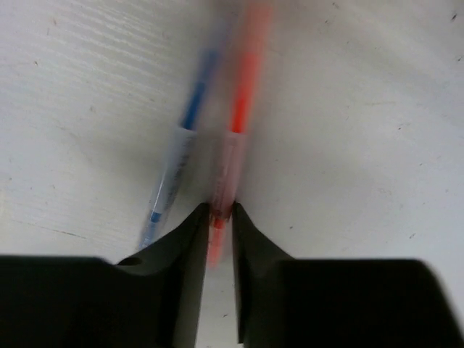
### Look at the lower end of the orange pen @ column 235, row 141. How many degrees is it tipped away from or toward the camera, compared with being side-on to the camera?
Away by 35 degrees.

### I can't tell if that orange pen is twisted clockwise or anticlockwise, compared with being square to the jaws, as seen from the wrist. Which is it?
Clockwise.

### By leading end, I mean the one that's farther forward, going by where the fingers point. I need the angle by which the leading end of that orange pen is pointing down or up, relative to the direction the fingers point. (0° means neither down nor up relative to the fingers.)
Up by 75 degrees.

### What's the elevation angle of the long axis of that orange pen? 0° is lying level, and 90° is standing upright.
0 degrees.

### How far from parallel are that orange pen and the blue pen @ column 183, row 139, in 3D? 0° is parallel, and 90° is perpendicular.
12 degrees.

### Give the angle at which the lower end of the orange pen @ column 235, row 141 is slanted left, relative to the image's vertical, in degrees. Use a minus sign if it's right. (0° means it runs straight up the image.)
12

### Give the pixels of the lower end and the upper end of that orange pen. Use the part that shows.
column 209, row 265 and column 263, row 3

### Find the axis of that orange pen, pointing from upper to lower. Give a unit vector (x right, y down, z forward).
x=-0.17, y=0.80, z=0.57

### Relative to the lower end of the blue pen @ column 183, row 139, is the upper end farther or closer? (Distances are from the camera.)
Closer.

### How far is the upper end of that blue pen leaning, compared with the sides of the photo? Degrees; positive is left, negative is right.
-19

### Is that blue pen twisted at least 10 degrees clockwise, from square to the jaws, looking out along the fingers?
Yes.

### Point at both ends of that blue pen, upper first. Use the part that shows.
column 223, row 21 and column 145, row 251

